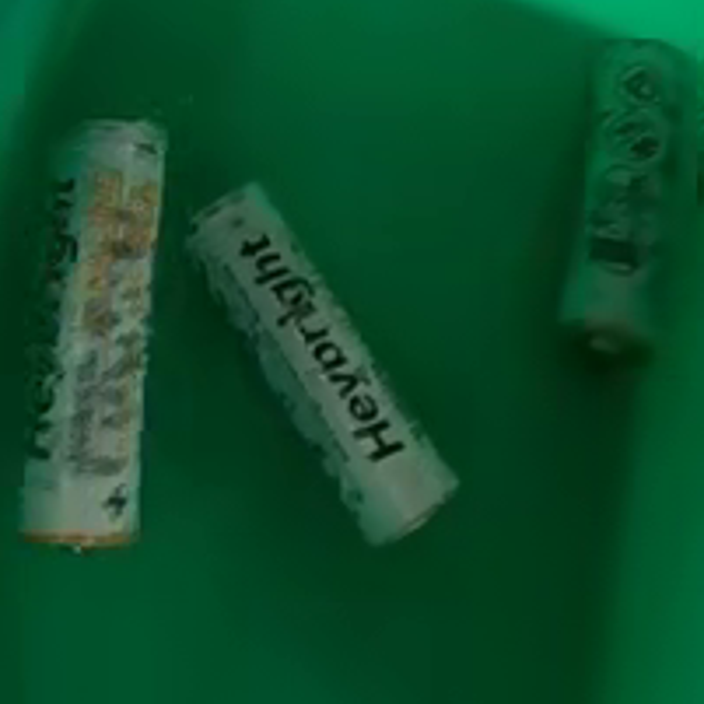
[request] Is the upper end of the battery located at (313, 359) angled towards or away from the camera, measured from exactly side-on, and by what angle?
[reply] Away by 3°.
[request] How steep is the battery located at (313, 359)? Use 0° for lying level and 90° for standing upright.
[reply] 3°.
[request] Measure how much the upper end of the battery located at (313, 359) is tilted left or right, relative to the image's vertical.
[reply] Left by 32°.
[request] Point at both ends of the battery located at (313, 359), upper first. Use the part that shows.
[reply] (214, 204) and (419, 526)
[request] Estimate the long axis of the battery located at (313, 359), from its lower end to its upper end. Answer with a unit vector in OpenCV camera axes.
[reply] [-0.56, -0.83, 0.04]
